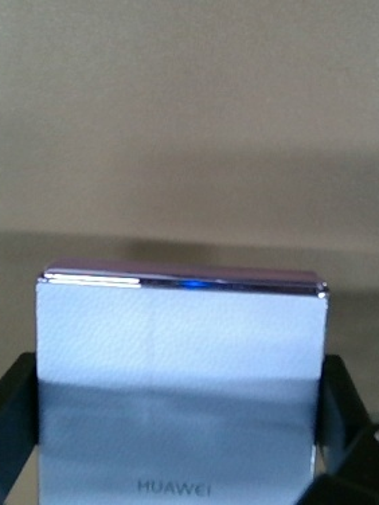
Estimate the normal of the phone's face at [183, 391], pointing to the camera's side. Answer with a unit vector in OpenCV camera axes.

[-0.07, 0.24, -0.97]

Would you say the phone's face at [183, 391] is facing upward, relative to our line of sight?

nope

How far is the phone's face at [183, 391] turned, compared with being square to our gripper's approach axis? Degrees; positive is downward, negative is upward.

0

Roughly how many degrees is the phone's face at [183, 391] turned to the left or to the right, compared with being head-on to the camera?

to the left by 5 degrees

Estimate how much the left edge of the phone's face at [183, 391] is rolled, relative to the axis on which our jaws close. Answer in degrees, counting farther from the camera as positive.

1

